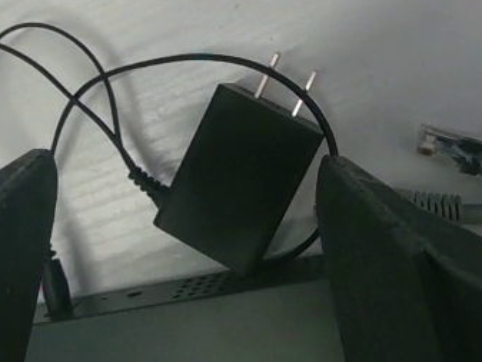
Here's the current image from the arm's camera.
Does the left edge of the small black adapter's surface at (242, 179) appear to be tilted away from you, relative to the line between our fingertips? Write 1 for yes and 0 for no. 1
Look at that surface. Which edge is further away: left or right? the left edge
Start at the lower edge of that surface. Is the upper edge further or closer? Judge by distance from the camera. closer
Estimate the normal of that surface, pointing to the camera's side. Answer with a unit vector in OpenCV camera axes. [-0.16, 0.17, -0.97]
